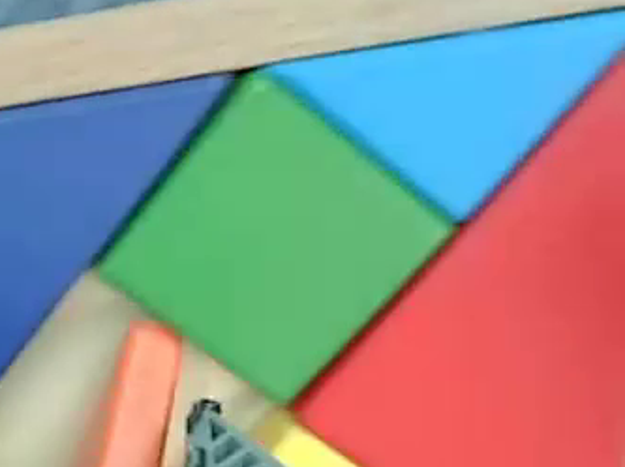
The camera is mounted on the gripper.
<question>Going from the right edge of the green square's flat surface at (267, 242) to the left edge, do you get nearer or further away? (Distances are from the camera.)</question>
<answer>Nearer</answer>
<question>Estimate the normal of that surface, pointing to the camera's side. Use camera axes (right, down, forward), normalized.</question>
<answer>(0.27, 0.24, -0.93)</answer>
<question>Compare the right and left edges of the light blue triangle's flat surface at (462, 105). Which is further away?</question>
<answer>Right</answer>
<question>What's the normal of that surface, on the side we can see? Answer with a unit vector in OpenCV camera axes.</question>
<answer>(0.27, 0.23, -0.93)</answer>
